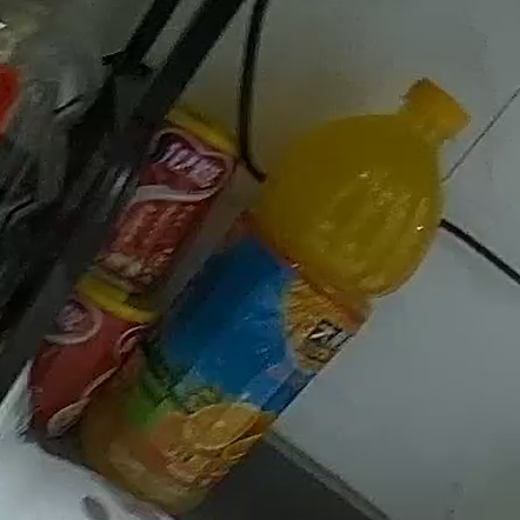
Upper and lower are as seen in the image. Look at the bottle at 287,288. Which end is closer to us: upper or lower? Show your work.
Ends: upper 443,90; lower 122,491
Axis, lower to upper (right, down, forward): x=0.61, y=-0.78, z=-0.12
Result: The upper end.

